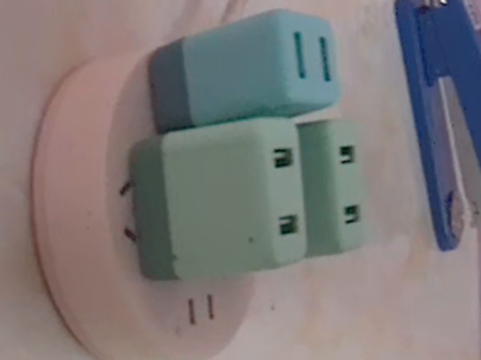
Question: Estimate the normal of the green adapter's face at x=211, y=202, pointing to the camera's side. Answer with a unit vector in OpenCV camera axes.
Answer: (-0.43, 0.05, -0.90)

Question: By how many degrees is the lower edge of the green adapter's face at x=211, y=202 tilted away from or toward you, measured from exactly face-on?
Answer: Away from me by 5°

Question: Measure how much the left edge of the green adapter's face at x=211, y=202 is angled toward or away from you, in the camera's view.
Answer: Away from me by 27°

